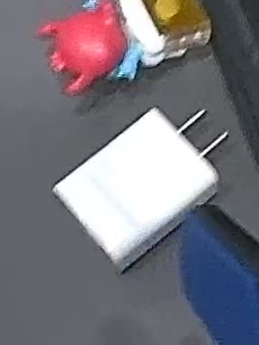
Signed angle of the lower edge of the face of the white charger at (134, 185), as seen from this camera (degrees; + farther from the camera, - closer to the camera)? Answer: -24
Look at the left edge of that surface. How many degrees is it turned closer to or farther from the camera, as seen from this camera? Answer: 6° farther
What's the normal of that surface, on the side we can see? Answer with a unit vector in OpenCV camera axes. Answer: x=-0.10, y=-0.42, z=-0.90
